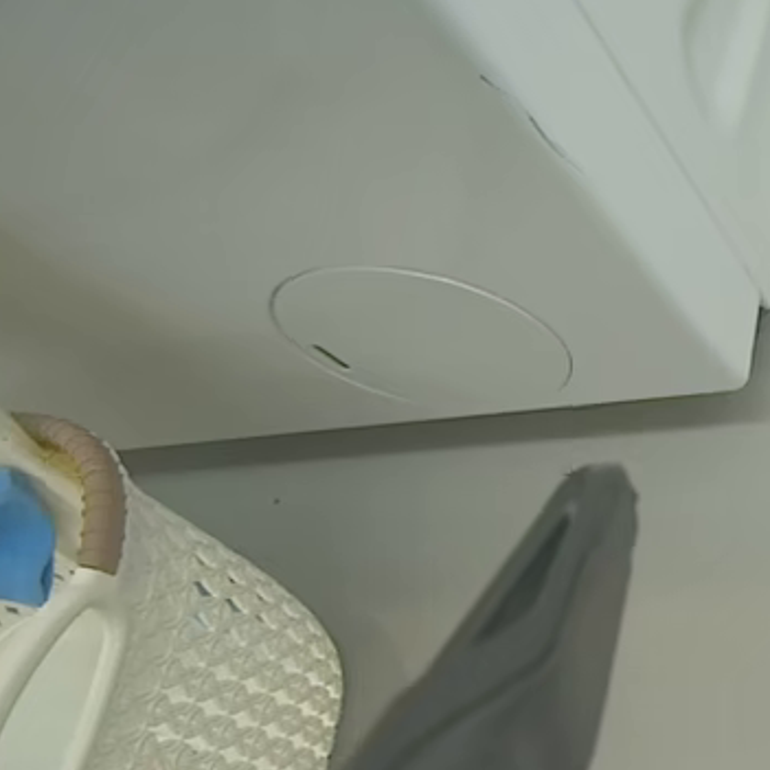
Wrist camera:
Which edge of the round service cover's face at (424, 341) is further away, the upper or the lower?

the lower edge

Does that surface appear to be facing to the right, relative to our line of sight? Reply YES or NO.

NO

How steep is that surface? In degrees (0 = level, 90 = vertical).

90°

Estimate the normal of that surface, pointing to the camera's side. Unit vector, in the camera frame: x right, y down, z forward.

(-0.25, 0.88, -0.41)

